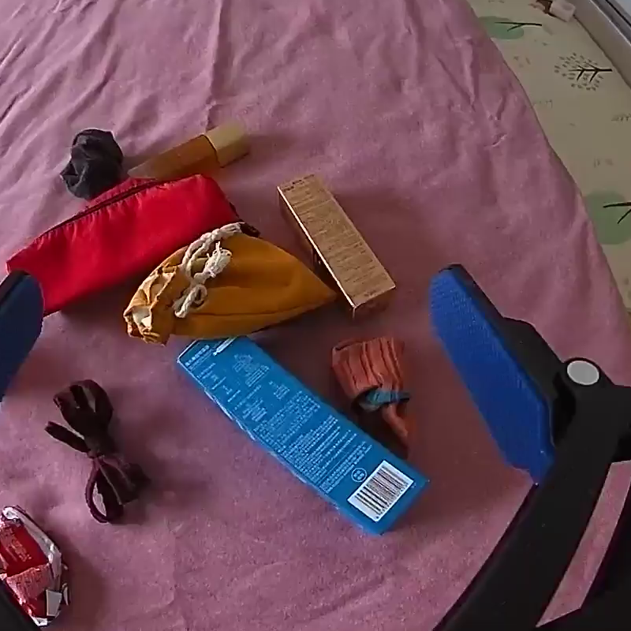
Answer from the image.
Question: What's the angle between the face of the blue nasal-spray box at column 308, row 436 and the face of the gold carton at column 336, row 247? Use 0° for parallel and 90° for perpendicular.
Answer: 2°

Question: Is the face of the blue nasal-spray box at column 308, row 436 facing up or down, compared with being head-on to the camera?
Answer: up

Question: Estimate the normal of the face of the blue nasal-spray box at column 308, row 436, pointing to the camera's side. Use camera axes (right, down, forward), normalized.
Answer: [0.00, -0.41, -0.91]

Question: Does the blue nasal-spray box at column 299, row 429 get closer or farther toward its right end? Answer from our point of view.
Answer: closer

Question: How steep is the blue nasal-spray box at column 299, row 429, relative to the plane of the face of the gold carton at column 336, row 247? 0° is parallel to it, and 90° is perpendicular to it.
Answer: 1°

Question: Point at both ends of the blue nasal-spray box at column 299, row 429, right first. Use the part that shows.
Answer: column 403, row 513 and column 199, row 335

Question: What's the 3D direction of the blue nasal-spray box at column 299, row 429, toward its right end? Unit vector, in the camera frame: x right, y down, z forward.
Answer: [0.74, 0.61, -0.27]

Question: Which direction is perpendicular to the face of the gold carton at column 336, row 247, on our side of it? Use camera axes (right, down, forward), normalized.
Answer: [0.02, -0.39, -0.92]

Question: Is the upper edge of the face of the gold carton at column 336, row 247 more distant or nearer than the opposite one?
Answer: more distant

